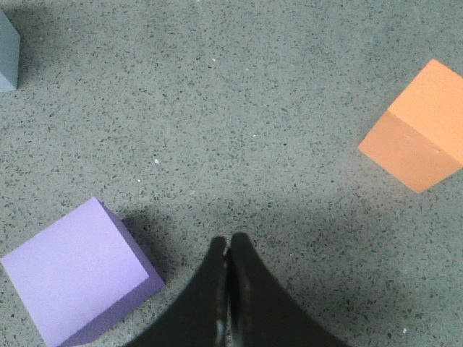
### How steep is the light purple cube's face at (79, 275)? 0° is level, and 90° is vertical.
1 degree

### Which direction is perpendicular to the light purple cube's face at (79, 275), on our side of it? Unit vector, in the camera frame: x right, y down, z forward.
x=0.03, y=-0.34, z=-0.94

